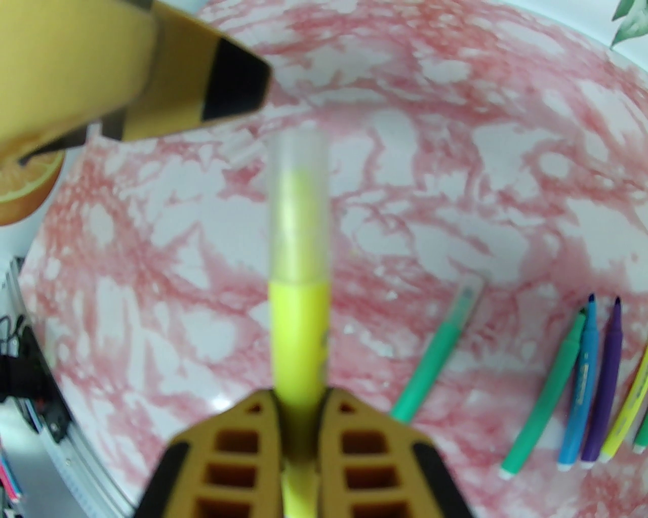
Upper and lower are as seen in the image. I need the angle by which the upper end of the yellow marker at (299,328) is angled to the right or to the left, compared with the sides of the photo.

0°

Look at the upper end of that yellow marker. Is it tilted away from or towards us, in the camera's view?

towards

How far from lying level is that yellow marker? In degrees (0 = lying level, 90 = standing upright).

24°

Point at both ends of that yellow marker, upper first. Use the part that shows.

(299,129) and (301,517)

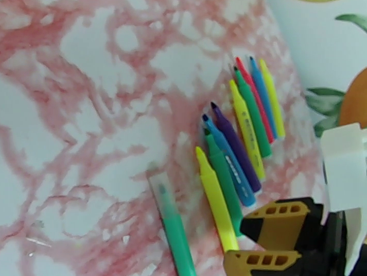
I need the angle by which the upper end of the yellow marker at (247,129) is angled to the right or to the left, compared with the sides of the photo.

17° left

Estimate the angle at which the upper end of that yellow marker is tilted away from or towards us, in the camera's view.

2° towards

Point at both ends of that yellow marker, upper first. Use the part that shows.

(230,80) and (261,180)

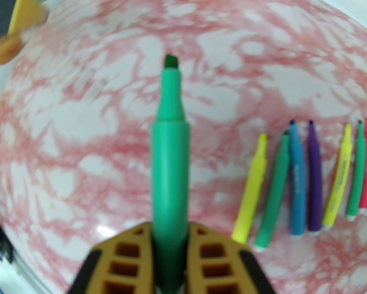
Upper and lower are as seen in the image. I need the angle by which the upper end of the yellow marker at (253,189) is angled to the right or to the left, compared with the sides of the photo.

14° right

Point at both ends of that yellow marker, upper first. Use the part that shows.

(263,134) and (237,242)

